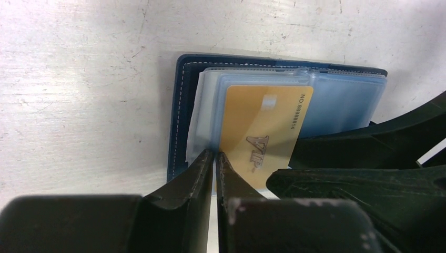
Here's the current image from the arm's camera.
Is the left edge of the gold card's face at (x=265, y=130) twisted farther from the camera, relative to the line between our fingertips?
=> No
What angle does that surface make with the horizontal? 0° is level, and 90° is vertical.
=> 3 deg
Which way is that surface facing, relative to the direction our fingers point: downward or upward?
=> Up
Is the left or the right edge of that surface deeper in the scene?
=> The right edge
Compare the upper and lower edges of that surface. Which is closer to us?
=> The upper edge
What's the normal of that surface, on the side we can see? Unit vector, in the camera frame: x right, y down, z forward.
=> [0.30, 0.52, -0.80]
